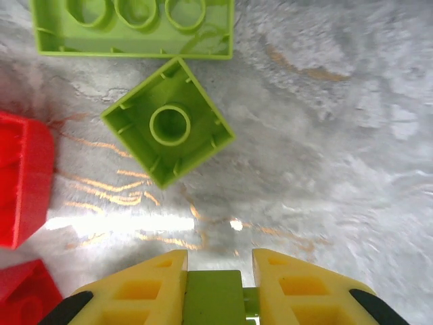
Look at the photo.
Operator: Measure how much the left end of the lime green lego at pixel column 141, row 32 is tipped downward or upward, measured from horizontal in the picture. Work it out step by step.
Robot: Ends: left column 33, row 33; right column 233, row 31
Result: 1 deg down
